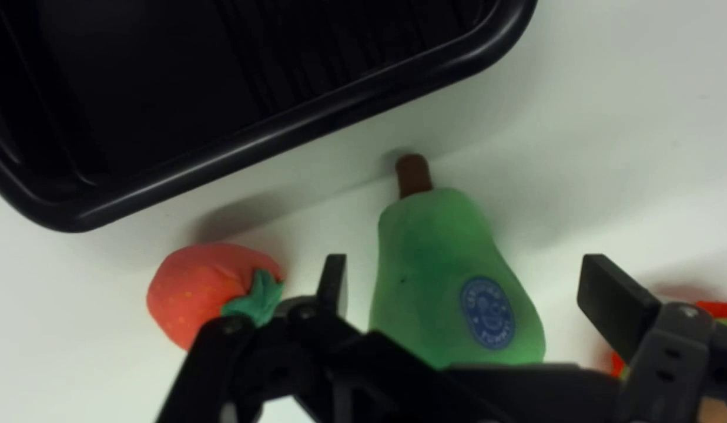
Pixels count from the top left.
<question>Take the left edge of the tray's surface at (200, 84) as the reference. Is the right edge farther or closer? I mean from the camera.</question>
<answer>Closer.</answer>
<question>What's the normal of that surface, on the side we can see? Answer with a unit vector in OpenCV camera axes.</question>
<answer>x=-0.15, y=0.17, z=-0.97</answer>
